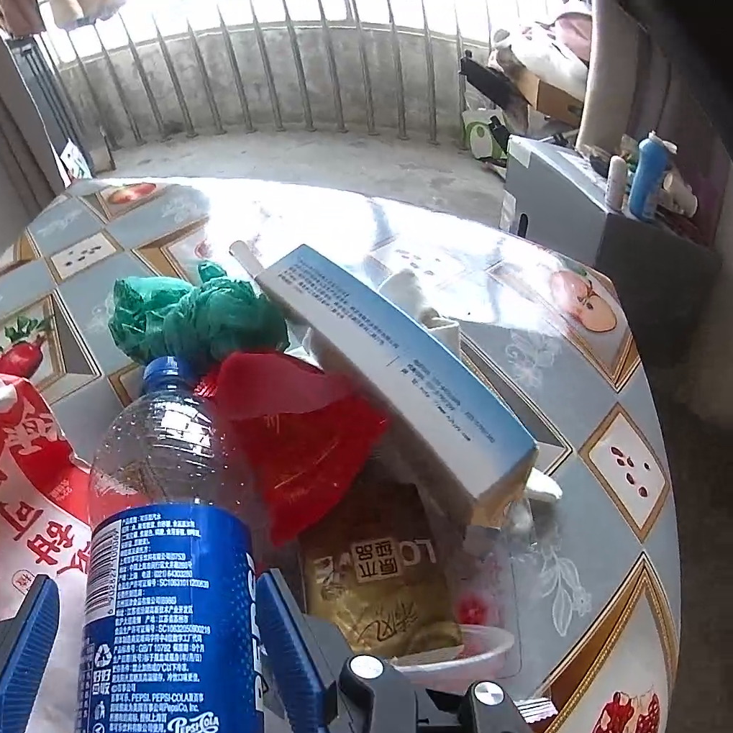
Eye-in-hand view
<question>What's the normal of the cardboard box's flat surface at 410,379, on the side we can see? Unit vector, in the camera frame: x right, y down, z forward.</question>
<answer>(-0.05, -0.64, -0.76)</answer>
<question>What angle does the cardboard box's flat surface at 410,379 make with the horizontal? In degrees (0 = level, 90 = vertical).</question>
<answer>9°</answer>
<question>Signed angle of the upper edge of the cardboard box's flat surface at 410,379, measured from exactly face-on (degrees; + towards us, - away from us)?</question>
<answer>-39</answer>
